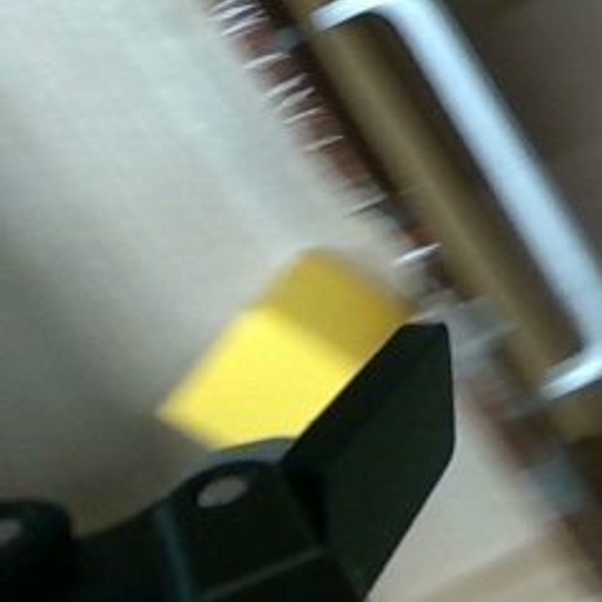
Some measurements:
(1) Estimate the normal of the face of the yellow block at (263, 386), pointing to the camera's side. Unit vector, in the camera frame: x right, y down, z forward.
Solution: (-0.36, 0.43, -0.83)
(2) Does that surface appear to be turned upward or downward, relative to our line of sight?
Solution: down
